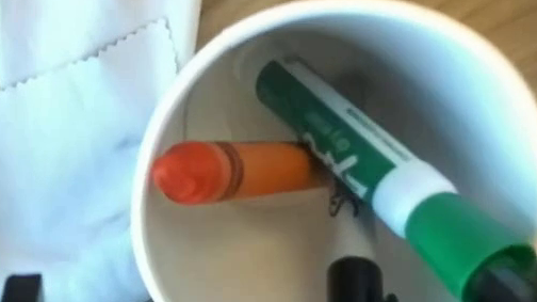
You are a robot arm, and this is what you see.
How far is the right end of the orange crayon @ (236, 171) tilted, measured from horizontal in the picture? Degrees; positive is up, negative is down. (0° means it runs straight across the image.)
2
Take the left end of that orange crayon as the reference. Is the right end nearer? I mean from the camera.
No.
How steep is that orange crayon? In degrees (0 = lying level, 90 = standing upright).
53 degrees.
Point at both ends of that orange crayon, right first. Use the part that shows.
(325, 168) and (151, 174)
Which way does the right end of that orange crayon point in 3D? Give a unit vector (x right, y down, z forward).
(0.50, 0.00, 0.87)
